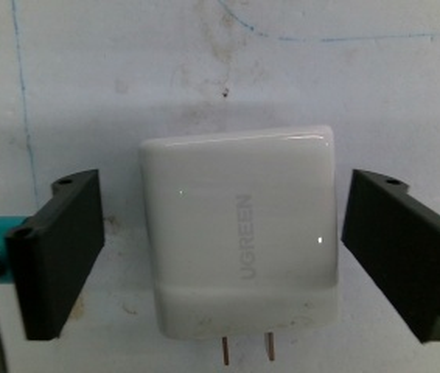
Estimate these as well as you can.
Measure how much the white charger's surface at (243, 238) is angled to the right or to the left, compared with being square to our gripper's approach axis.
1° left.

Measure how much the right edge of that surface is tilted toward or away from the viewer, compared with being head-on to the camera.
7° away.

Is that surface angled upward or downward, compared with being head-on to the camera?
Down.

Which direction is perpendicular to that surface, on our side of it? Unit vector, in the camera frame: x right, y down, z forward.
[0.05, 0.11, -0.99]

